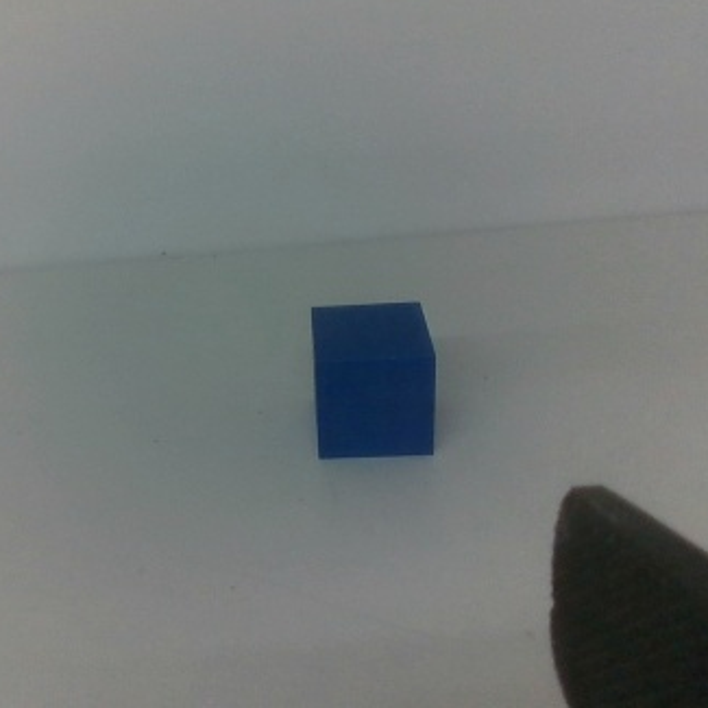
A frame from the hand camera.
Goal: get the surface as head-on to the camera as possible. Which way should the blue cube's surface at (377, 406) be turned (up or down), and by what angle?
Turn it up by 41°

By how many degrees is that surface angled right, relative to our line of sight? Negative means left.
6

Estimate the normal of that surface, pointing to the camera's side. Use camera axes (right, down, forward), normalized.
(0.06, 0.61, -0.79)

